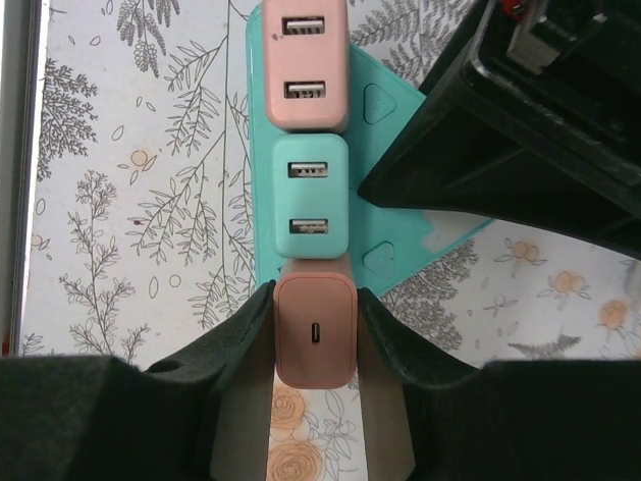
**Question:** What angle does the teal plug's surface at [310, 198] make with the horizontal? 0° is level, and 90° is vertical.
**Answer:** 11°

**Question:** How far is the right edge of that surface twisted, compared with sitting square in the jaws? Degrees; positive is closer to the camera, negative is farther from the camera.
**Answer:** 2

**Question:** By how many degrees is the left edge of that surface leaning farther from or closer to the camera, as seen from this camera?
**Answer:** Farther from the camera by 4°

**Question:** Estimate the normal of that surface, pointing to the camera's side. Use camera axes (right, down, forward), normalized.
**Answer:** [-0.04, 0.24, -0.97]

